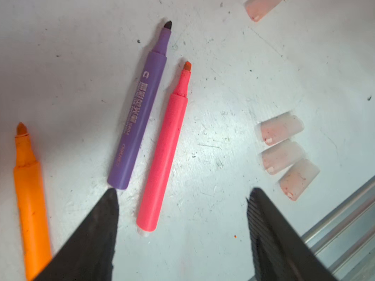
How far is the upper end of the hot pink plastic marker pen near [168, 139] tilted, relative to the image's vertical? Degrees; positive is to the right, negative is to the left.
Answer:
14
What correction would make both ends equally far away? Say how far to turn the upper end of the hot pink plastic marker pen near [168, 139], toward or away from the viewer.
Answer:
turn it away from the viewer by 10°
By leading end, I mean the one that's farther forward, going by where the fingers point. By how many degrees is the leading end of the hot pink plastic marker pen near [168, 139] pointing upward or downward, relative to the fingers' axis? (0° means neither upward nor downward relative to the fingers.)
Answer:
upward by 57°
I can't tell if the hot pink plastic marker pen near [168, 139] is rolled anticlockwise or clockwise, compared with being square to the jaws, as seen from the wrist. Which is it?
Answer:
clockwise
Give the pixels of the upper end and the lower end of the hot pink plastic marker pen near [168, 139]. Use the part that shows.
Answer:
[188, 62] and [144, 232]
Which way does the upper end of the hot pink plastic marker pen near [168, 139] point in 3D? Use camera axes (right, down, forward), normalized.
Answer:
(0.27, -0.95, -0.15)
